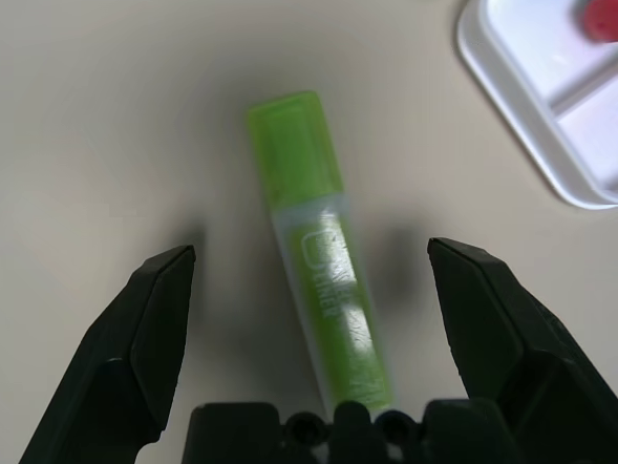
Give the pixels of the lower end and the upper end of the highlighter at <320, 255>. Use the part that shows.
<362, 417> and <279, 98>
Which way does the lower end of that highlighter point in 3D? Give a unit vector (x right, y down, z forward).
[0.25, 0.97, 0.03]
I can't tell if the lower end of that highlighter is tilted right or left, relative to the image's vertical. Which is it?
right
